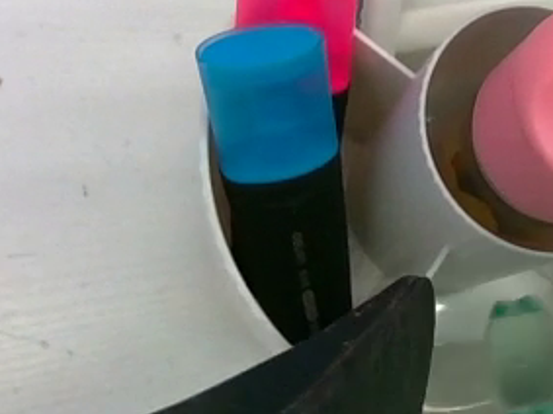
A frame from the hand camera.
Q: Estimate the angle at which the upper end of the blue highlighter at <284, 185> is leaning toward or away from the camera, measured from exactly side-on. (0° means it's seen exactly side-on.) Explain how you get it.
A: Ends: upper <263, 26>; lower <305, 340>
Axis, lower to upper (right, down, forward): x=-0.10, y=-0.74, z=-0.66
Result: 42 degrees toward the camera
